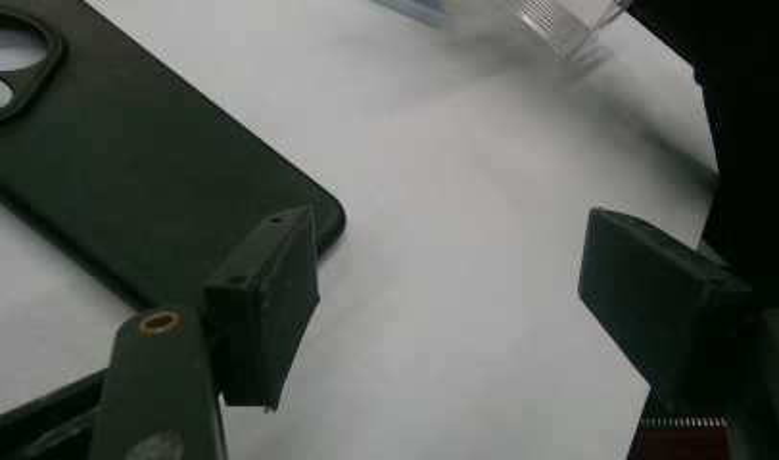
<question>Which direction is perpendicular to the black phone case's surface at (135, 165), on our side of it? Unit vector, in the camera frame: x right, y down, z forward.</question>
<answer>x=0.37, y=-0.49, z=-0.79</answer>
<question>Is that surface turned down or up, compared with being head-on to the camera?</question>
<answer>Up.</answer>
